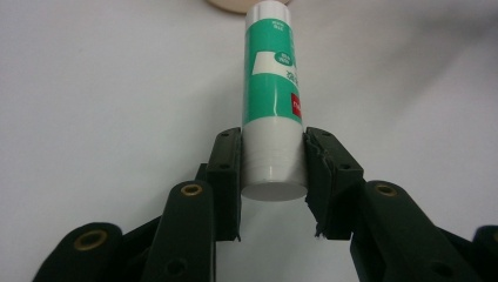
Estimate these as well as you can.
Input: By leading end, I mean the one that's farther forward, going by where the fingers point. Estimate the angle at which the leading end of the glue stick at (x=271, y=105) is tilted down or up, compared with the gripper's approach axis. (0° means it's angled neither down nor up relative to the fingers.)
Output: 48° up.
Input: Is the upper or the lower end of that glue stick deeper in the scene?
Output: The upper end.
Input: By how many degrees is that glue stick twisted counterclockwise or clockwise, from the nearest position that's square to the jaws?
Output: 0°.
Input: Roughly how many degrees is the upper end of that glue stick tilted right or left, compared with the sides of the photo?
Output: 2° left.
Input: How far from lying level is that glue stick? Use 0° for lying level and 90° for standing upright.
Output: 4°.
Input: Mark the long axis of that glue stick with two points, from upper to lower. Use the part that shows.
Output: (x=267, y=1) and (x=275, y=200)
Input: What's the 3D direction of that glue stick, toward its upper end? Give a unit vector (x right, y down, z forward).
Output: (0.00, -0.91, 0.41)
